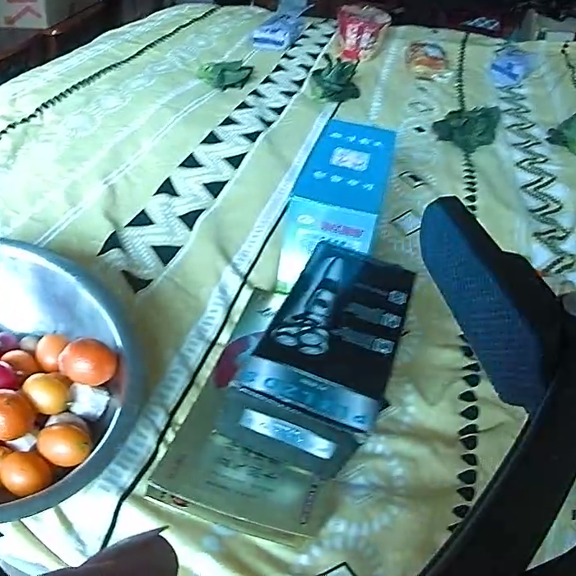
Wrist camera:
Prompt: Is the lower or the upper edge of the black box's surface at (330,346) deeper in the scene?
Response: upper

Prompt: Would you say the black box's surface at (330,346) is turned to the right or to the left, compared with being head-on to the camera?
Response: right

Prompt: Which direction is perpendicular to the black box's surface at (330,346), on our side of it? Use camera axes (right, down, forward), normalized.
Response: (0.23, -0.72, -0.66)

